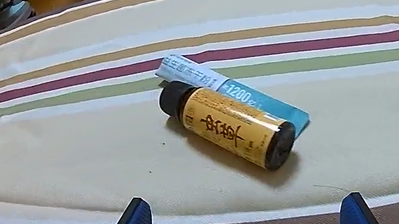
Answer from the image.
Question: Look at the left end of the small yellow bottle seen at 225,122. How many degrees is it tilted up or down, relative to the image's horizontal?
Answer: up by 26°

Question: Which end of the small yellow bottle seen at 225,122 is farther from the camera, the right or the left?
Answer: the left end

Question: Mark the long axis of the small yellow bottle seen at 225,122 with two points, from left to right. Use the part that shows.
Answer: 162,91 and 289,154

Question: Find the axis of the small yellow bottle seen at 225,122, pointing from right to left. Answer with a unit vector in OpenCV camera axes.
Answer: x=-0.73, y=-0.36, z=0.58

